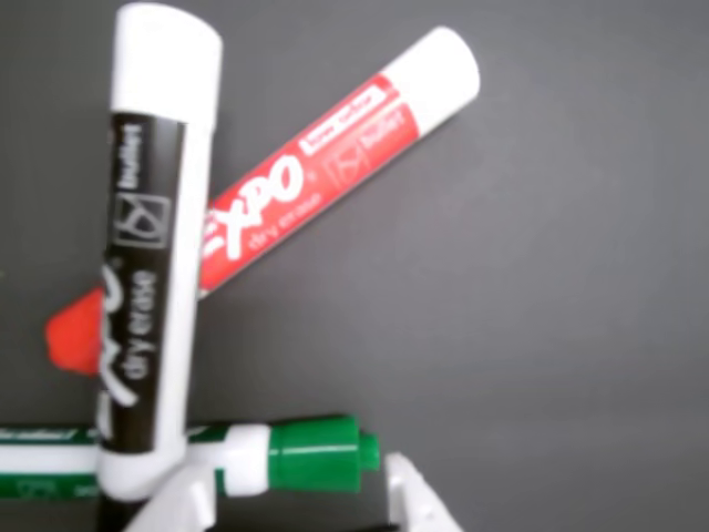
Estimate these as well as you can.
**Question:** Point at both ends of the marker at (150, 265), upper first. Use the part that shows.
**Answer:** (164, 5) and (140, 526)

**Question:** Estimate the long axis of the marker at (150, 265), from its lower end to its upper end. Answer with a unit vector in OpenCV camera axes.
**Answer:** (0.14, -0.98, -0.16)

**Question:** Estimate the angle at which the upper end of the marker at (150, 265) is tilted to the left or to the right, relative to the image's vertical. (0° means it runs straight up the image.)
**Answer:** 3 deg right

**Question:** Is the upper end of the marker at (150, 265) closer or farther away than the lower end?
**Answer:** closer

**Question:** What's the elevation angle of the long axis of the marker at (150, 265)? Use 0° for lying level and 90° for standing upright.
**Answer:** 4 deg

